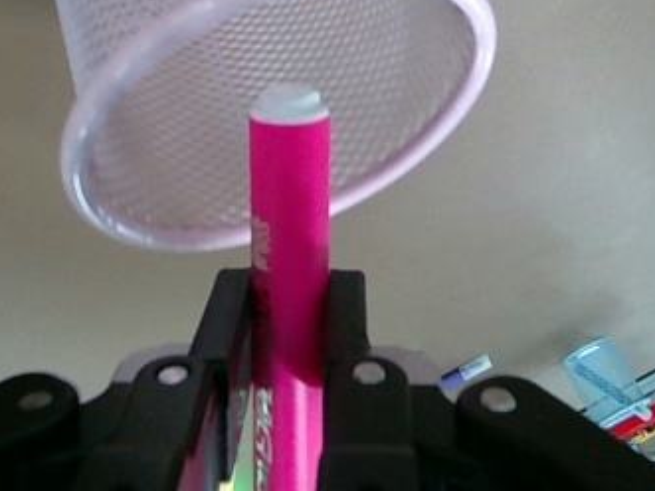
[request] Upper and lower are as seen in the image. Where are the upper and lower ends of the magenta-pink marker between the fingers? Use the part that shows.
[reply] [288, 84] and [288, 490]
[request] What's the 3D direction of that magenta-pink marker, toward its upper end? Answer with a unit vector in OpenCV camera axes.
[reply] (0.01, -0.89, -0.46)
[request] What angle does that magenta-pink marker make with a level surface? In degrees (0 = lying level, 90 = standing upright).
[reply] 36°
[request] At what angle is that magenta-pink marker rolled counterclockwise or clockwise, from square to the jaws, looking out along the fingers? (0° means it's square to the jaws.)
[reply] 2° clockwise
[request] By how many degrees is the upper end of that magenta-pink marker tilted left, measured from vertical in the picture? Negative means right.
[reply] 0
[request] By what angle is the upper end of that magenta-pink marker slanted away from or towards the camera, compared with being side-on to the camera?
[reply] 31° towards the camera
